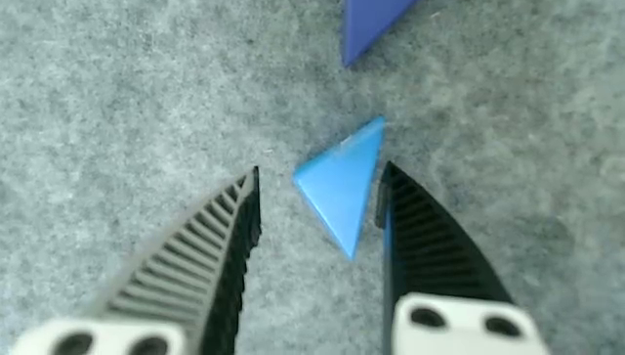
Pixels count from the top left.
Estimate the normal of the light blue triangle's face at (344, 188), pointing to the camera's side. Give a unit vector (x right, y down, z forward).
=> [-0.04, 0.31, -0.95]
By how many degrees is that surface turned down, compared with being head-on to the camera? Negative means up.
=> 20
